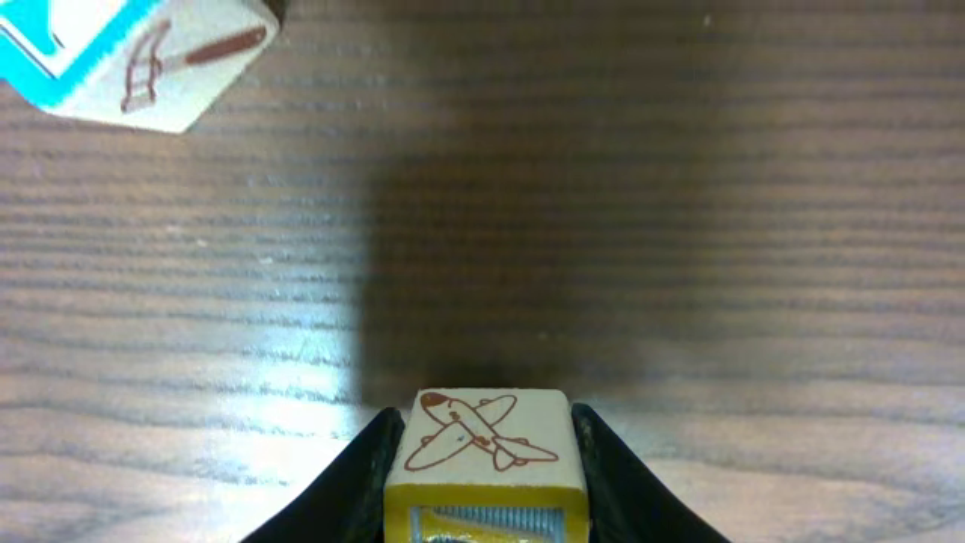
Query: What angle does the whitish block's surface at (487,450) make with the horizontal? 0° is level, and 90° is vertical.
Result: 85°
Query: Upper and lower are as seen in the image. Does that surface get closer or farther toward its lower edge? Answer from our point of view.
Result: closer
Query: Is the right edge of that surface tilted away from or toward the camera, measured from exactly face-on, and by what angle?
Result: 2° toward
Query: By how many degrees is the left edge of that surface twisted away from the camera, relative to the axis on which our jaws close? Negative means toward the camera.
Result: 2
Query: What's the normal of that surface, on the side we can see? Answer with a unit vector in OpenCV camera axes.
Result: x=-0.03, y=-0.96, z=-0.27
